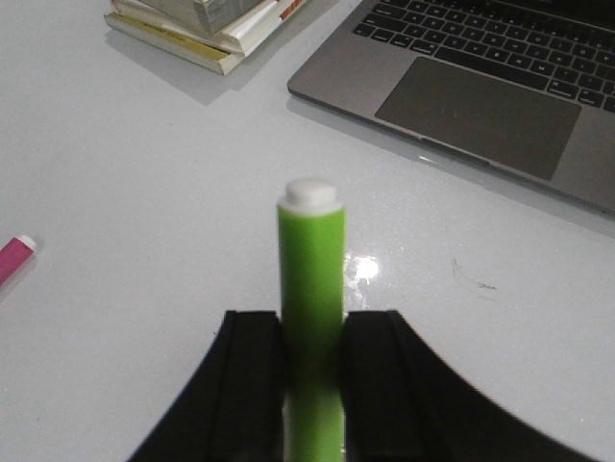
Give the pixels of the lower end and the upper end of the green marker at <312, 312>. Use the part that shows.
<314, 461> and <310, 180>
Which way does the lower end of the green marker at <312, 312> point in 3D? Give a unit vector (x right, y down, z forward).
(0.02, 0.92, 0.38)
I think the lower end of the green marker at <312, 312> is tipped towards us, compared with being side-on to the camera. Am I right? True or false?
false
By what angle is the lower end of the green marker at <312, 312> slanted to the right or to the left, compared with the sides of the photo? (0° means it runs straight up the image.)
right by 1°
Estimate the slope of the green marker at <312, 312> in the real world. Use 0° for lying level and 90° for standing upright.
55°
